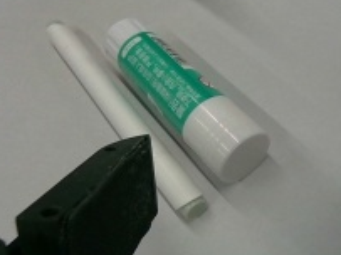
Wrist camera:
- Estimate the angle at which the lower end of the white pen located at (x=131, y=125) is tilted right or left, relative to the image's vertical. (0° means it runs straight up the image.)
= 38° right
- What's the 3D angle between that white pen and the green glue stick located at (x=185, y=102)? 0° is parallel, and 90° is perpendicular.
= 3°
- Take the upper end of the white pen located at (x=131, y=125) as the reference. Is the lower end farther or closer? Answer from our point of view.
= closer
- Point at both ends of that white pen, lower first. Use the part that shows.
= (x=201, y=214) and (x=51, y=23)
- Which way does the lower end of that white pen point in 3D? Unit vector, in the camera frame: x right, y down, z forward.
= (0.50, 0.60, -0.62)
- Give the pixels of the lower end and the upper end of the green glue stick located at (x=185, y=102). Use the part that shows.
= (x=252, y=170) and (x=111, y=27)
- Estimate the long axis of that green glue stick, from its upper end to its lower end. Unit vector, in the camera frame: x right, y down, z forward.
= (0.53, 0.61, -0.59)
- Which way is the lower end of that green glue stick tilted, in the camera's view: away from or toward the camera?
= toward
